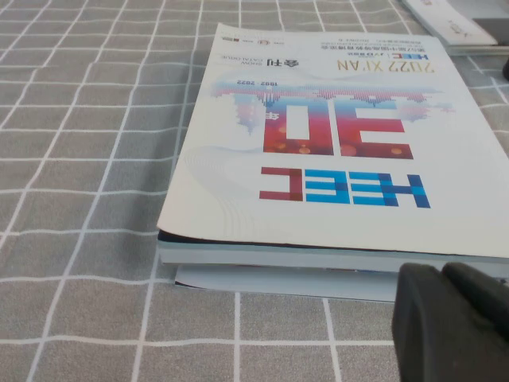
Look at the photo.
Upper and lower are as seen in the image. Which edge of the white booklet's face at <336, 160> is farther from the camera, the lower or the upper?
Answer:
upper
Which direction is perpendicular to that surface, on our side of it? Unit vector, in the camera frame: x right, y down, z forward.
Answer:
x=-0.03, y=-0.77, z=-0.64
